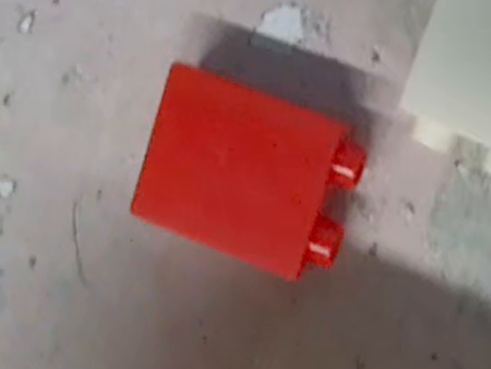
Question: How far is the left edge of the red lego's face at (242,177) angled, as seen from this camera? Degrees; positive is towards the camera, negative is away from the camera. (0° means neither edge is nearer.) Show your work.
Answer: Normal (right, down, forward): x=-0.28, y=0.12, z=-0.95
Result: -17

